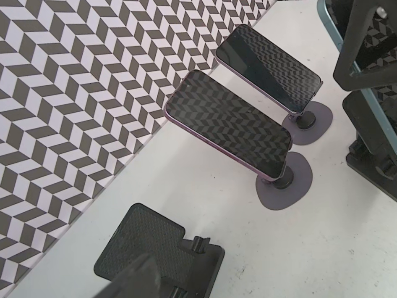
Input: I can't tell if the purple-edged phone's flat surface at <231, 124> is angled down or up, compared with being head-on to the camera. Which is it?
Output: up
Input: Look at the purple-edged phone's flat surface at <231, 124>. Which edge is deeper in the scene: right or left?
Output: the right edge
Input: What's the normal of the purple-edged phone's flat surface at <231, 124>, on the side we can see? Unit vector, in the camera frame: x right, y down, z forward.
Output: [0.25, -0.27, -0.93]
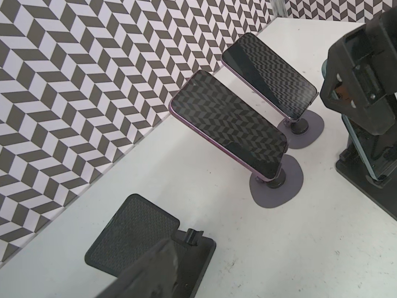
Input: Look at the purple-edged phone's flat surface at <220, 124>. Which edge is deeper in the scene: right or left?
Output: the right edge
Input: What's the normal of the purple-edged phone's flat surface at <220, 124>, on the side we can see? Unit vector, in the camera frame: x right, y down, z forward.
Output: [0.31, -0.26, -0.91]
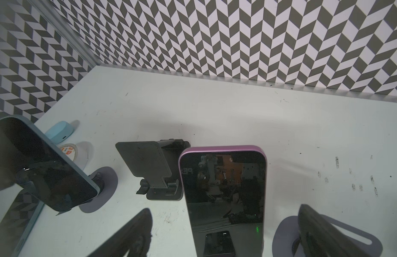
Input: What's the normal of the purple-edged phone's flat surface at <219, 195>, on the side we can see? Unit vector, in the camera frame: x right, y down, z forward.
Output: [-0.14, 0.30, -0.94]
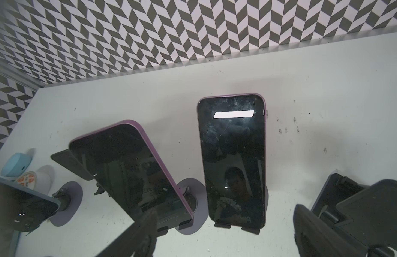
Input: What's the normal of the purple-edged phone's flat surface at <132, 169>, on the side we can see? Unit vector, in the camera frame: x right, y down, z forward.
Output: [0.01, 0.38, -0.93]
